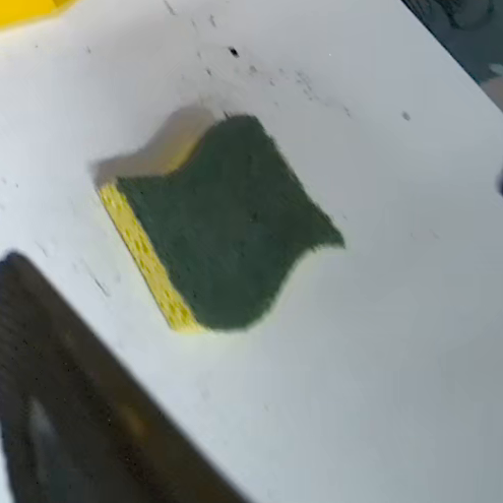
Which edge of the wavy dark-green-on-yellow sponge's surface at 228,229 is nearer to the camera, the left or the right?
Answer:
The left edge
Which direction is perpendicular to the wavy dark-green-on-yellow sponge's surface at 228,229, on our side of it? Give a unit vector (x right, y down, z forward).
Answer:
x=0.70, y=-0.28, z=-0.66
